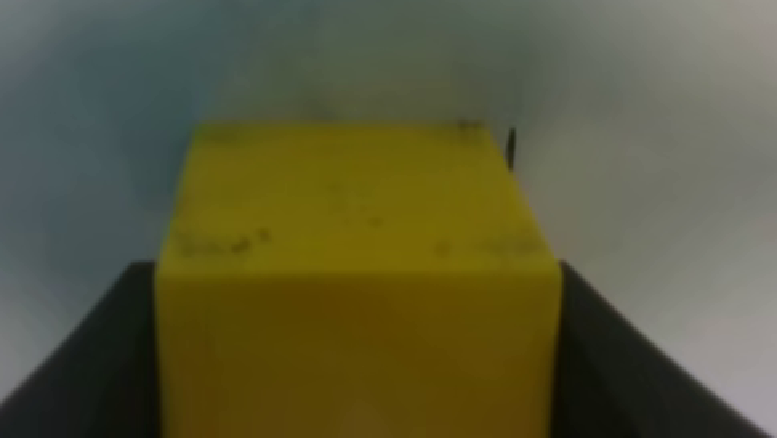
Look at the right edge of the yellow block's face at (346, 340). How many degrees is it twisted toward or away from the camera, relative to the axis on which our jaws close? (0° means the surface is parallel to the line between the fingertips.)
away by 4 degrees

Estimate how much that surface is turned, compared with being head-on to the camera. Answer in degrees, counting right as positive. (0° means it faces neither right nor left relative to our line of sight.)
6

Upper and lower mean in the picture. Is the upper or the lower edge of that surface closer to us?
upper

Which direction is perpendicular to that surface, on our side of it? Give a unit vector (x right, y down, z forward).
(0.14, 0.39, -0.91)

